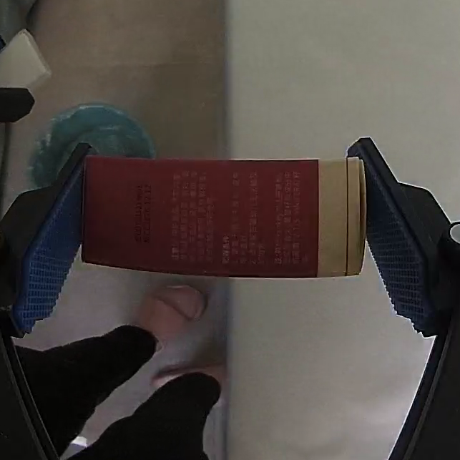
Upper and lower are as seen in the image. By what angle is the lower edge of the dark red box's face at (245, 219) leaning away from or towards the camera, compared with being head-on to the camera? Away from the camera by 5 degrees.
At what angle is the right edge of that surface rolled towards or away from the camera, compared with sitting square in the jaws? Towards the camera by 7 degrees.
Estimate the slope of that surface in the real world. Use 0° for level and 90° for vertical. 10 degrees.
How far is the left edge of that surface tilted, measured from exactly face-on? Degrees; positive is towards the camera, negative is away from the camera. -4
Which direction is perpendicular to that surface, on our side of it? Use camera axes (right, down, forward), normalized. (-0.10, 0.11, -0.99)
